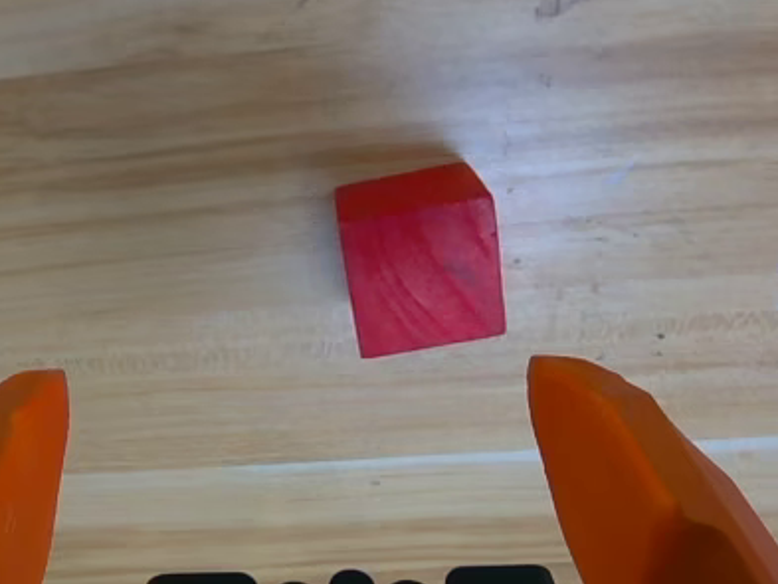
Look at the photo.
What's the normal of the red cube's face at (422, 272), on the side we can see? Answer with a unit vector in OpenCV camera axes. x=0.14, y=0.31, z=-0.94
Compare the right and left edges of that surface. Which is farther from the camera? Right.
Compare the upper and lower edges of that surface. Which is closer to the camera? Upper.
